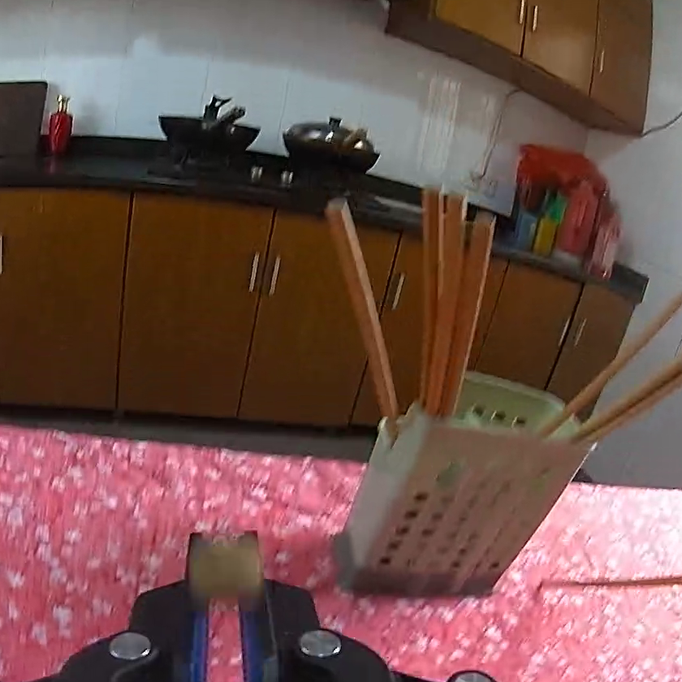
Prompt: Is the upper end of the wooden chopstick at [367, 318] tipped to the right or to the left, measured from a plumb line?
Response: Left

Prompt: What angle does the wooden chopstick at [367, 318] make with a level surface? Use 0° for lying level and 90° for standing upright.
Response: 54 deg

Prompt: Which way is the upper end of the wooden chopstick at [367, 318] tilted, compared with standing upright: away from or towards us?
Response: Towards

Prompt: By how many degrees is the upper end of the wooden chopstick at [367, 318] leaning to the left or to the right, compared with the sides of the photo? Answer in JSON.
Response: {"direction": "left", "degrees": 14}

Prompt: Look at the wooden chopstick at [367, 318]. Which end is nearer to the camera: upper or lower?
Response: The upper end

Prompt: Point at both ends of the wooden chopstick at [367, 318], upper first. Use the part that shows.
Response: [333, 199] and [395, 438]

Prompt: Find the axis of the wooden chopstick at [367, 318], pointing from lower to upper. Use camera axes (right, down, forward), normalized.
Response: x=-0.22, y=-0.71, z=-0.66

